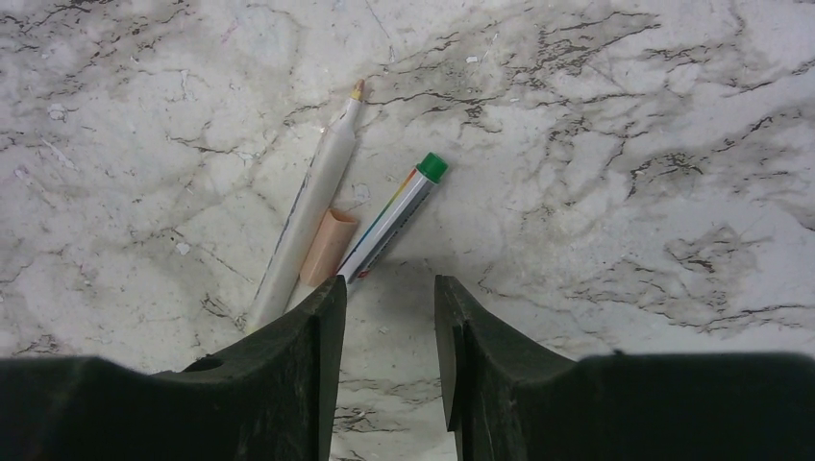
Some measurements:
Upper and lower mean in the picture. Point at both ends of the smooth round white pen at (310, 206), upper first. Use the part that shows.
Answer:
(363, 81) and (256, 335)
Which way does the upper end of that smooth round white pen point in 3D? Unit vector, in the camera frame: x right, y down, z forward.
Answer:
(0.43, -0.85, -0.28)
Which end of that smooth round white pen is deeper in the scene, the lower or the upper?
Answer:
lower
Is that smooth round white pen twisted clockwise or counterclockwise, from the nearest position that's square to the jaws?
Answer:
clockwise
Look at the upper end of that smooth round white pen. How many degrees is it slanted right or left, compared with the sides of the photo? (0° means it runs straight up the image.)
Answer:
right by 23°
